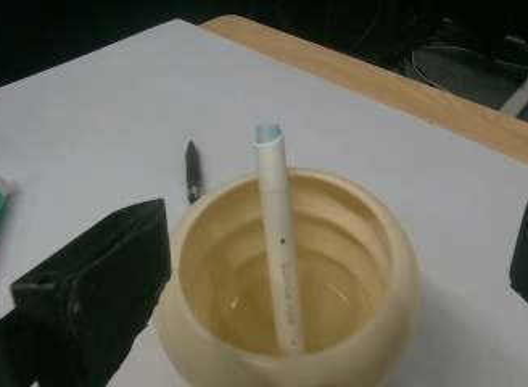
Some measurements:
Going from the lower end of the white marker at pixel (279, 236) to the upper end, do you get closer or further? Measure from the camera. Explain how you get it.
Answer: Ends: upper (266, 125); lower (294, 354)
Axis, lower to upper (right, down, forward): (-0.12, -0.99, -0.10)
Result: Closer.
